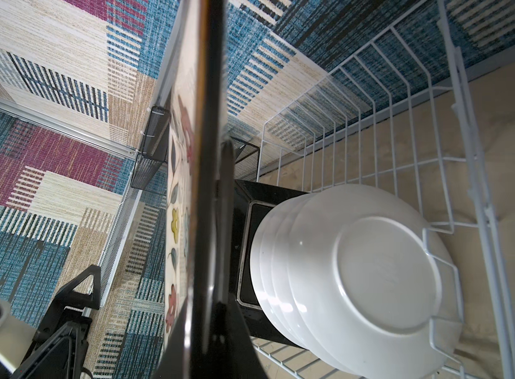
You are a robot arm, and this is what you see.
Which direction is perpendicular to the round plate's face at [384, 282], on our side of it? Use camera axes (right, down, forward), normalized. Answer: [0.26, -0.34, -0.91]
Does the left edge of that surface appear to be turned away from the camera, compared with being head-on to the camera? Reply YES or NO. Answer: NO
